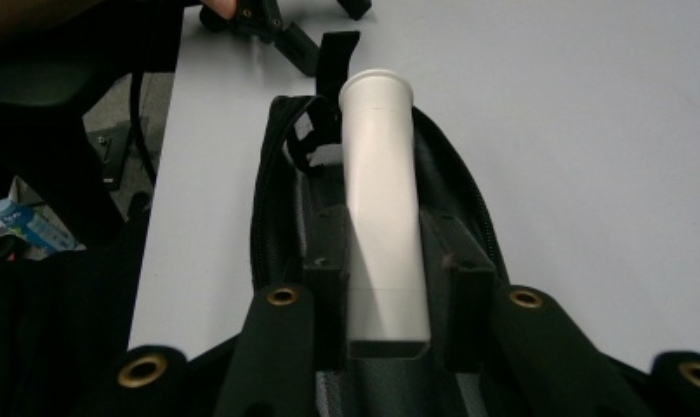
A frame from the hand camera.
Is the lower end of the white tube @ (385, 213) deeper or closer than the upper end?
closer
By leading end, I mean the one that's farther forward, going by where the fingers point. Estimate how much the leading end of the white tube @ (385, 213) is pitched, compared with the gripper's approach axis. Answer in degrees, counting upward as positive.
40
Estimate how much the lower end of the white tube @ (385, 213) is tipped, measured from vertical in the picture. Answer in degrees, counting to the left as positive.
-2
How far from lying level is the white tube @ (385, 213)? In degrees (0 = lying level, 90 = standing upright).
3°
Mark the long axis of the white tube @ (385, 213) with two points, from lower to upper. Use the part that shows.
(391, 358) and (379, 69)
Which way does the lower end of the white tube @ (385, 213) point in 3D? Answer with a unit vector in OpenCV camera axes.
[-0.02, 0.84, -0.55]
